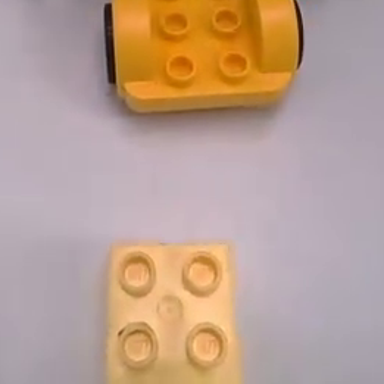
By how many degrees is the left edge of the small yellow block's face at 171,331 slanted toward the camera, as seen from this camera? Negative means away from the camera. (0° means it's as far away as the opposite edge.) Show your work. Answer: Normal (right, down, forward): x=0.10, y=-0.30, z=-0.95
Result: 4
